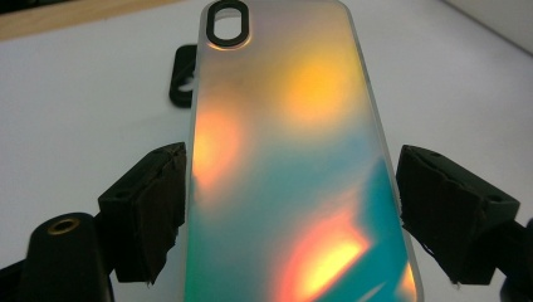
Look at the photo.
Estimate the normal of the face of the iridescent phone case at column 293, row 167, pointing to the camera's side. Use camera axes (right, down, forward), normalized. [0.06, -0.42, -0.91]
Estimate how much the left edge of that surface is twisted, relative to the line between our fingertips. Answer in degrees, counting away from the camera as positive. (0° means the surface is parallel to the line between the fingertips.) -4
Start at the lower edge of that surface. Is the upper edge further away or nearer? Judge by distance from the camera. further away
